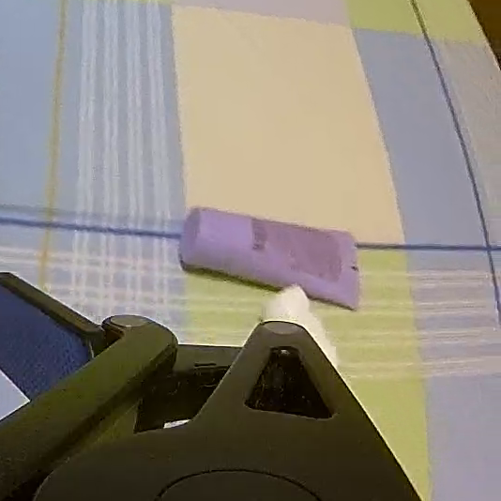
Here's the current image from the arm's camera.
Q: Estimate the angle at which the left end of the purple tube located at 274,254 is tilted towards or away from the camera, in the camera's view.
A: 32 deg towards the camera
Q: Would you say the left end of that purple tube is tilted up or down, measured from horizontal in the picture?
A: up
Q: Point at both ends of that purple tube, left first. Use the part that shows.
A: 182,231 and 364,276
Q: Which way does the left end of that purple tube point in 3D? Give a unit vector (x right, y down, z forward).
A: [-0.84, -0.21, -0.49]
